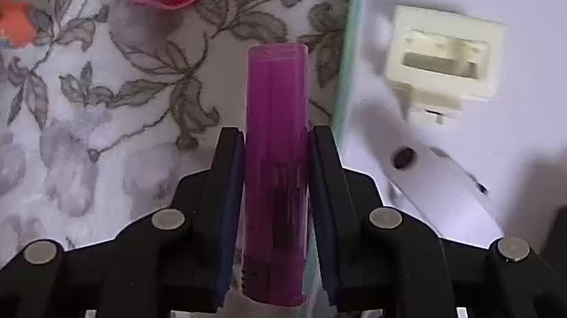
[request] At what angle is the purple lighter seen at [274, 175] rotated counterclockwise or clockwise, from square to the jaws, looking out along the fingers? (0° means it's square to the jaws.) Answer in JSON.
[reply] {"direction": "clockwise", "degrees": 1}
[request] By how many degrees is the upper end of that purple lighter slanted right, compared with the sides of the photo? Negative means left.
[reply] 1
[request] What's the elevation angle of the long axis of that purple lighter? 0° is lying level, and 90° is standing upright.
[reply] 6 deg.
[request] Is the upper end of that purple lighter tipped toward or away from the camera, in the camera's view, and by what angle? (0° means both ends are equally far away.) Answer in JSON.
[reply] {"direction": "toward", "degrees": 3}
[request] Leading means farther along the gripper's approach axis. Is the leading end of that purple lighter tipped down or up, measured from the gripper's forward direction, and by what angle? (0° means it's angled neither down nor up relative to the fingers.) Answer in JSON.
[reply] {"direction": "up", "degrees": 58}
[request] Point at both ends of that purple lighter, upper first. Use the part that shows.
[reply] [276, 42] and [272, 307]
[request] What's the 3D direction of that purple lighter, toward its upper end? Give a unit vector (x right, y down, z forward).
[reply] [0.01, -1.00, -0.01]
